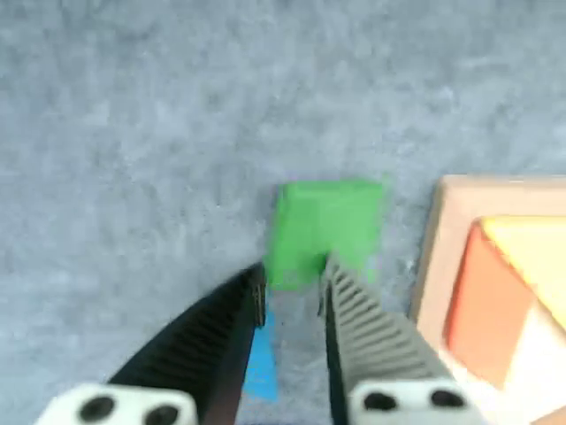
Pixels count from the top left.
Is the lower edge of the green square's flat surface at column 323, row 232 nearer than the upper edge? No
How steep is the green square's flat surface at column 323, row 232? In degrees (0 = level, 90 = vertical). 5°
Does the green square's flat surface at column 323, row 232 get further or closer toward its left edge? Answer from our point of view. Closer
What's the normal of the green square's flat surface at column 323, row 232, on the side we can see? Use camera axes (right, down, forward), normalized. x=0.08, y=0.54, z=-0.84
